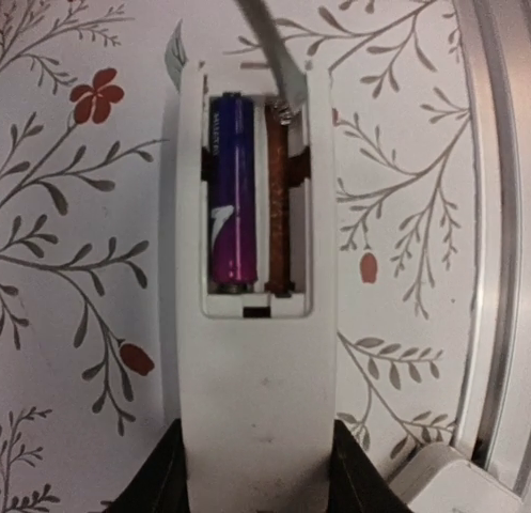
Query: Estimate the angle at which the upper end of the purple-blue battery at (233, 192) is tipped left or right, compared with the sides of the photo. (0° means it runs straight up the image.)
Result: 0°
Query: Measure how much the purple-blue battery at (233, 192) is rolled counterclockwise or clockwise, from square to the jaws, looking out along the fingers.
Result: 1° counterclockwise
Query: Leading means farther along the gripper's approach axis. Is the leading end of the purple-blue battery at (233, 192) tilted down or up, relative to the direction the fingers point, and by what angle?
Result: 63° up
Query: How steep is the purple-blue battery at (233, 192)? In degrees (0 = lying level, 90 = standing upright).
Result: 0°
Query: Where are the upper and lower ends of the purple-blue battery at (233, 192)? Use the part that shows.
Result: (232, 93) and (234, 292)
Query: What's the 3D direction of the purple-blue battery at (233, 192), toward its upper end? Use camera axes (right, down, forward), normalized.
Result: [-0.02, -1.00, 0.01]
